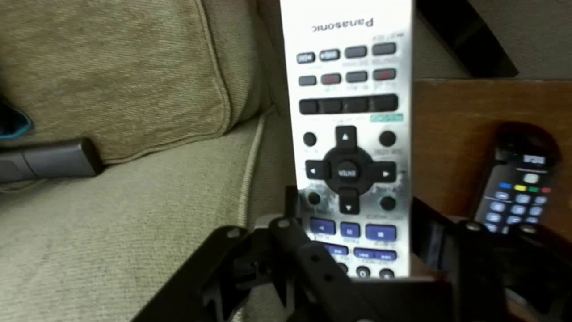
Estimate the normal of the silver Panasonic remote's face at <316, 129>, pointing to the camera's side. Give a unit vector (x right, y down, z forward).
(-0.35, 0.27, -0.90)
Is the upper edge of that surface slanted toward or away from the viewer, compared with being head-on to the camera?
Toward
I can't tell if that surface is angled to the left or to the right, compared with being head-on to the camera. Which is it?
Left
